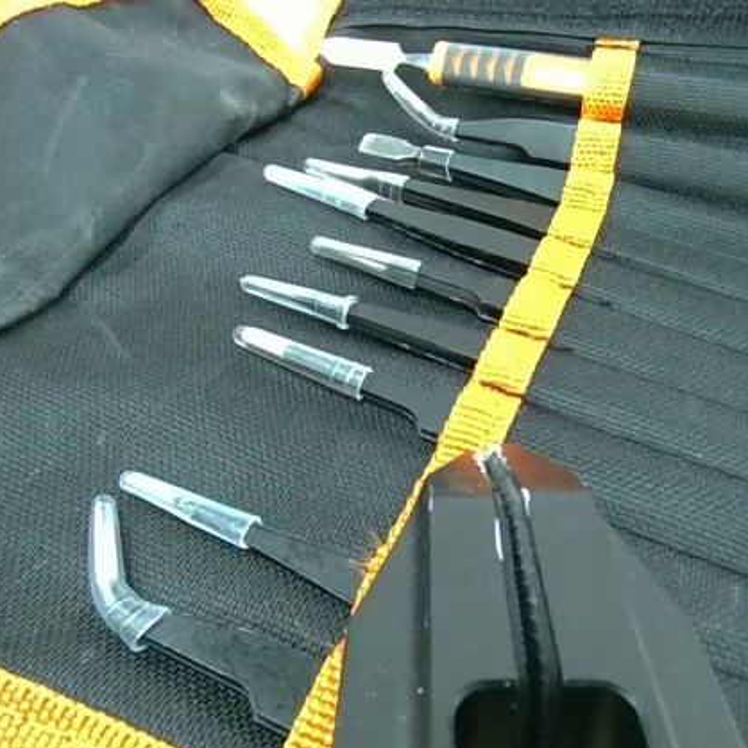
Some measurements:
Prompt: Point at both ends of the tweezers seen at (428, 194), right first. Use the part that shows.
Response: (550, 224) and (303, 164)

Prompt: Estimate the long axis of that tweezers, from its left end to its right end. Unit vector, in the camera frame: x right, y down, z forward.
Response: (0.92, 0.28, -0.27)

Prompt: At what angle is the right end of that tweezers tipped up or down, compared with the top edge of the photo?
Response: Down by 14 deg

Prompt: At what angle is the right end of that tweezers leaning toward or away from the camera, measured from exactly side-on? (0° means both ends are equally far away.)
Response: Toward the camera by 15 deg

